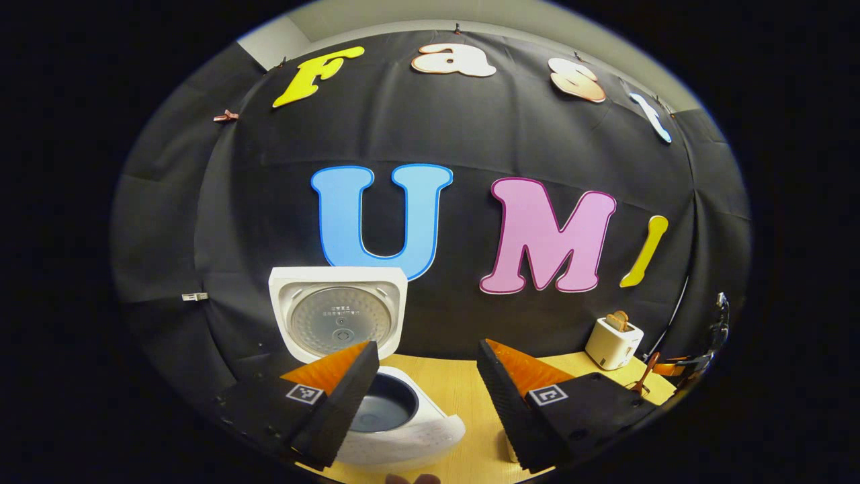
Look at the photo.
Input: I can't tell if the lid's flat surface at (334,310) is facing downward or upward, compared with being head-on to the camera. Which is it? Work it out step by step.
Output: Normal (right, down, forward): (0.48, 0.29, -0.83)
Result: downward
